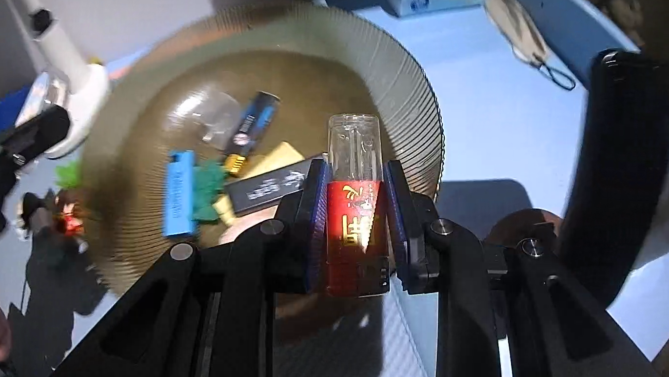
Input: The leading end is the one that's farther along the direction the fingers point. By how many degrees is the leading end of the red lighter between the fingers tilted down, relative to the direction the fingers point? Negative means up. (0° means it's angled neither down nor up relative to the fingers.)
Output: -48
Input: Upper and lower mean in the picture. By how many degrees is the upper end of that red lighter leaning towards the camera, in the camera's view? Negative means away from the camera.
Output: -6
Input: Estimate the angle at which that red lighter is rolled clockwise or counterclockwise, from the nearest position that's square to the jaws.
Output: 2 degrees counterclockwise
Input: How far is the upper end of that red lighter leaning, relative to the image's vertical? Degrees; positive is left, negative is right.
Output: 2
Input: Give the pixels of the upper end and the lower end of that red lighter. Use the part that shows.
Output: x=353, y=114 and x=358, y=296
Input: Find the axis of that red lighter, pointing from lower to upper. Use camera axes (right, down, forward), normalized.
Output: (-0.01, -0.99, 0.15)
